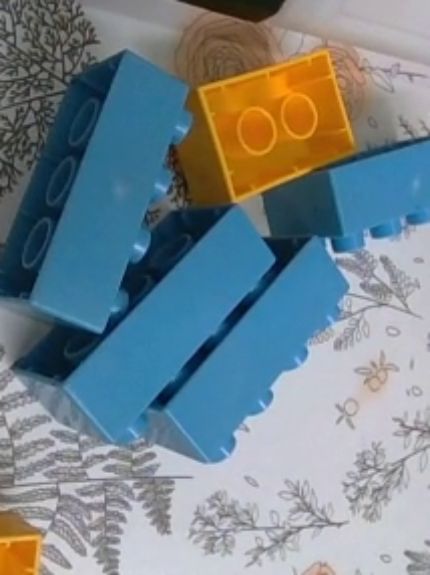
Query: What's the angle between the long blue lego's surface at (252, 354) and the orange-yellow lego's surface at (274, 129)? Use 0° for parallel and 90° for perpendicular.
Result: 5 deg
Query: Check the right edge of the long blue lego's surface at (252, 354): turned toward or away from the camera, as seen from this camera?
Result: away
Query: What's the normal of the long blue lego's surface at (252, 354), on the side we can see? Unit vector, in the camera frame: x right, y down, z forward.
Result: [0.57, 0.02, -0.82]
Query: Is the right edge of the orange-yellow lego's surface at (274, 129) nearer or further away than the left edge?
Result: further away
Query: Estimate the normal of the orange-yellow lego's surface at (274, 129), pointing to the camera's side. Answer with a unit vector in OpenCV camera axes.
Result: [0.52, -0.05, -0.85]
